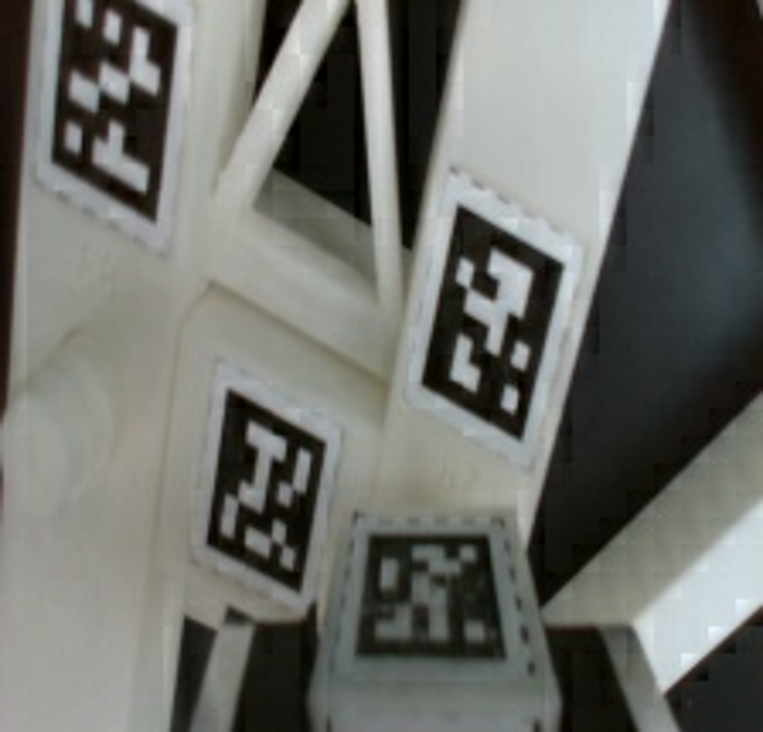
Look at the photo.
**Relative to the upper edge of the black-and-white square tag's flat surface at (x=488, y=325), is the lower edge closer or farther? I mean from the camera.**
Farther.

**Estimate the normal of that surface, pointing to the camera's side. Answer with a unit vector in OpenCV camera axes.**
(-0.08, 0.29, -0.95)

